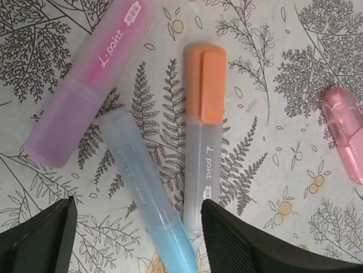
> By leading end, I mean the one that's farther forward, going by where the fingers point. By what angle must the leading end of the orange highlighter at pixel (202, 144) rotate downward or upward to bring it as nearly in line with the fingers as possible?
Turn it downward by 55°
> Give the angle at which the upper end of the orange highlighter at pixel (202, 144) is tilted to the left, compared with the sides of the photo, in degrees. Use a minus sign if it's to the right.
-4
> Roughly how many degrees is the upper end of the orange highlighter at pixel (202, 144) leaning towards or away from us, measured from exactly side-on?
Towards us by 11°
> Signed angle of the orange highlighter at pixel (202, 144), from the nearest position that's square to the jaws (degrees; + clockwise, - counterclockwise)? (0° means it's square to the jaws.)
1
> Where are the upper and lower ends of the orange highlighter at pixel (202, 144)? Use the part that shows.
(209, 45) and (195, 238)
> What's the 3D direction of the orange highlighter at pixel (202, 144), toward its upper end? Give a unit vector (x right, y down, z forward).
(0.05, -0.99, -0.16)
